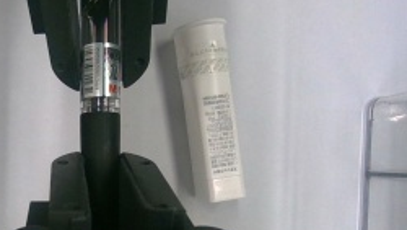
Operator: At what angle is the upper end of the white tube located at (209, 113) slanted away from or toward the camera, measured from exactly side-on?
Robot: toward by 1 degree
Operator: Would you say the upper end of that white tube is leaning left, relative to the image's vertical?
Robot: yes
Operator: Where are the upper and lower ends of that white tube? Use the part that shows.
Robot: (196, 22) and (221, 201)
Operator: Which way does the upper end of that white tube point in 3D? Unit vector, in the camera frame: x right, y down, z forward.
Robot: (-0.15, -0.99, -0.01)
